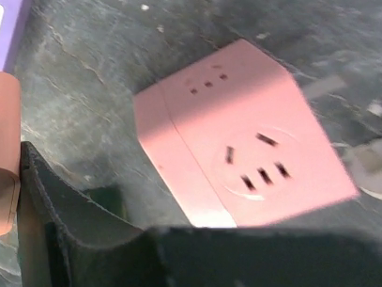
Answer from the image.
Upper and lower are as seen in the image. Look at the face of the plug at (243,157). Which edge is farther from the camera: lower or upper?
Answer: the lower edge
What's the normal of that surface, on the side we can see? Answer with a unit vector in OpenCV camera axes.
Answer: x=0.15, y=0.42, z=-0.89
